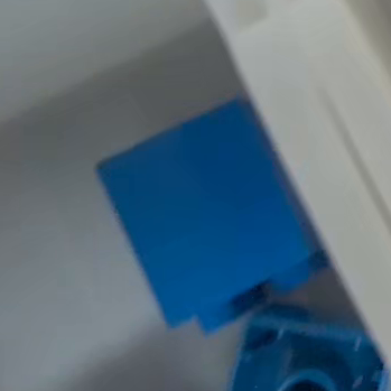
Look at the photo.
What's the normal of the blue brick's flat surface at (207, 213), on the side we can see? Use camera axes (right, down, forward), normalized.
x=-0.37, y=0.03, z=-0.93

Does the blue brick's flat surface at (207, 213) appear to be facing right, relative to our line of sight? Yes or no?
No.

